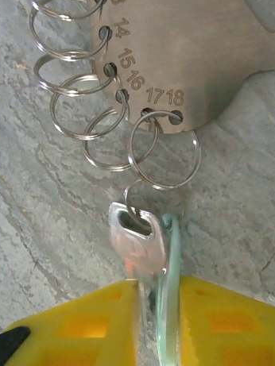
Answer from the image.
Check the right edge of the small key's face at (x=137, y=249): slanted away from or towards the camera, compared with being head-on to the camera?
towards
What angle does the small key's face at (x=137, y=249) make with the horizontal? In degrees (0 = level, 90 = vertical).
25 degrees
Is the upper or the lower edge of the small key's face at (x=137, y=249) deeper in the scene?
lower
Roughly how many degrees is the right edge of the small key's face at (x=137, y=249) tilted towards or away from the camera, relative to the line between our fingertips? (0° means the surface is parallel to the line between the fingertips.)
40 degrees towards
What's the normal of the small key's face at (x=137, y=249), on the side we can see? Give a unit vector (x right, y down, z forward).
x=-0.67, y=0.25, z=-0.70
